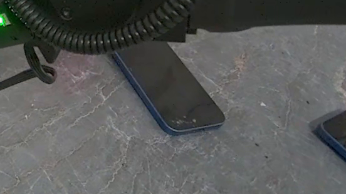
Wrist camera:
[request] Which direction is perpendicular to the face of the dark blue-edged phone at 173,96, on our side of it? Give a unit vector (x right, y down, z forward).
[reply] x=0.44, y=-0.64, z=-0.63
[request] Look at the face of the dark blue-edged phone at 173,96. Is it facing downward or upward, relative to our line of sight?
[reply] Upward
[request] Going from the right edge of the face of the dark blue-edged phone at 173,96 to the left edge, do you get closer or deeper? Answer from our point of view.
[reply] Closer
